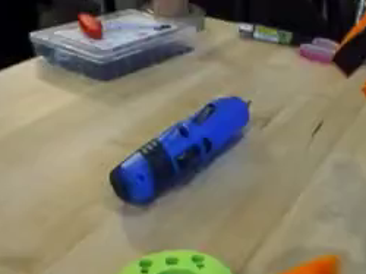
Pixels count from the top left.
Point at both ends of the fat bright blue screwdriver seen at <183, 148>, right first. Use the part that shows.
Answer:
<246, 101> and <119, 197>
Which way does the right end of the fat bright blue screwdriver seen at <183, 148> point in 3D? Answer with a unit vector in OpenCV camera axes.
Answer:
[0.58, -0.43, 0.69]
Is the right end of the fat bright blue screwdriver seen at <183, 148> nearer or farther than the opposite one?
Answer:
farther
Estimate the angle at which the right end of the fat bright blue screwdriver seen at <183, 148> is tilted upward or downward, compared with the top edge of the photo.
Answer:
upward by 37°
